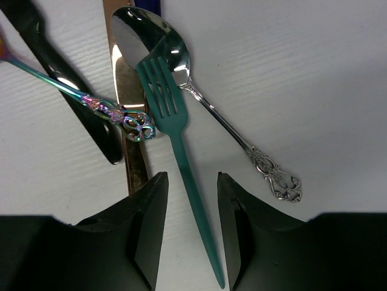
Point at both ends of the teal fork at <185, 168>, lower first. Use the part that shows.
<222, 288> and <152, 58>

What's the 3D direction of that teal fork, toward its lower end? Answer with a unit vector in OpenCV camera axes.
(0.27, 0.93, 0.23)

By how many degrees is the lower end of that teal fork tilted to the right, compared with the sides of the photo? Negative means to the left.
17

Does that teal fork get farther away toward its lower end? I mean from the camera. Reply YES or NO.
YES

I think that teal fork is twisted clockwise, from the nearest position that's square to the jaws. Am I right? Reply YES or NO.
NO

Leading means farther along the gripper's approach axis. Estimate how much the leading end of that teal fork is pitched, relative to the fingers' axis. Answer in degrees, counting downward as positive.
-55

